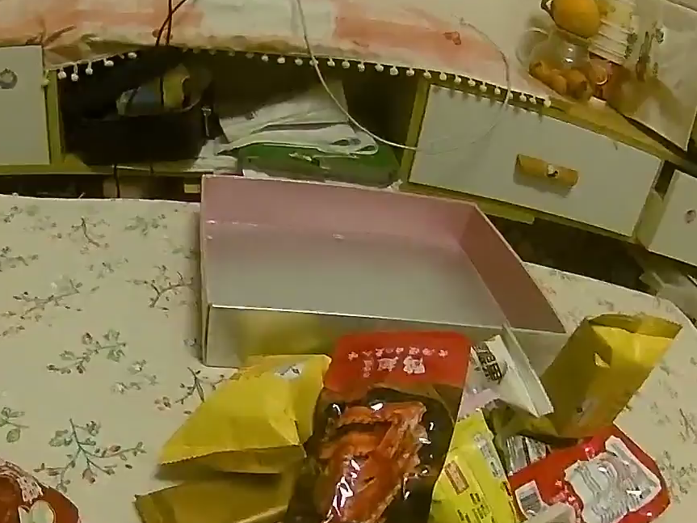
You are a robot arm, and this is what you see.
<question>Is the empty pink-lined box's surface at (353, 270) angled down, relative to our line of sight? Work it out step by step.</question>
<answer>Normal (right, down, forward): (0.20, -0.85, -0.49)
Result: Nope</answer>
